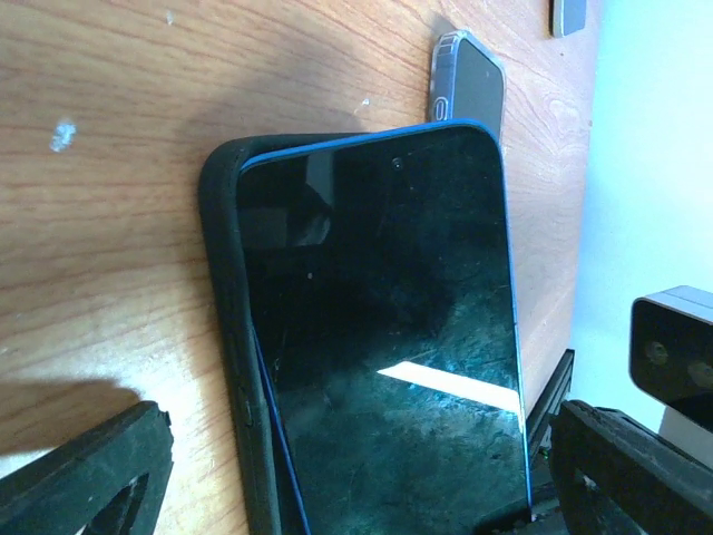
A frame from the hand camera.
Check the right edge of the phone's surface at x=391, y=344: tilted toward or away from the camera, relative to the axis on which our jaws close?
Away
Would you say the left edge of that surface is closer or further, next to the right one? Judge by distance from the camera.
Closer
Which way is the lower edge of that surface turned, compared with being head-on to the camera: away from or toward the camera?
Away
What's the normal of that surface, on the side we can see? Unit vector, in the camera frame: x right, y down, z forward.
(0.29, 0.20, -0.94)
